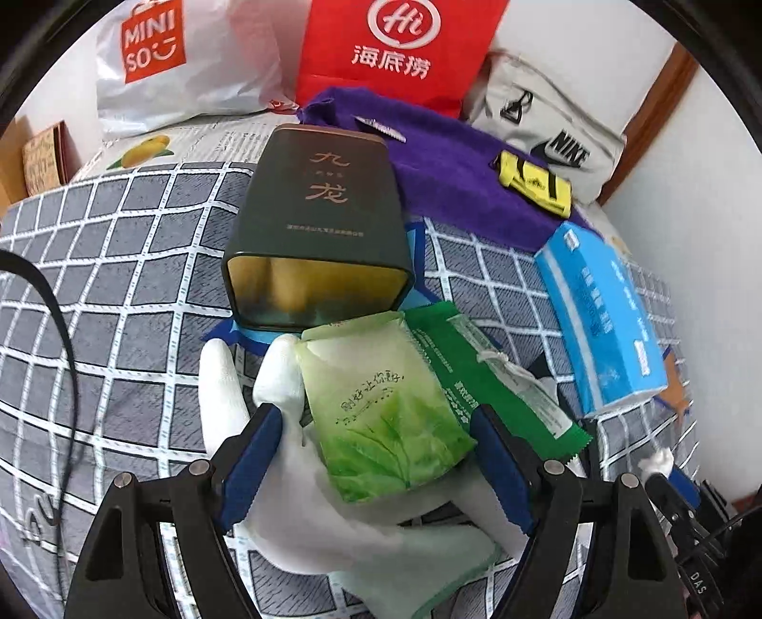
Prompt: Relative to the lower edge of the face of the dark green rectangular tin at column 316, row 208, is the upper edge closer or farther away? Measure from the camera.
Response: farther away

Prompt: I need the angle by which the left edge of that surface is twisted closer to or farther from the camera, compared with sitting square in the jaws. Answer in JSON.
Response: {"direction": "closer", "degrees": 14}

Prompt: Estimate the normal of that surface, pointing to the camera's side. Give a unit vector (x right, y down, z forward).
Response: x=0.27, y=-0.50, z=-0.82

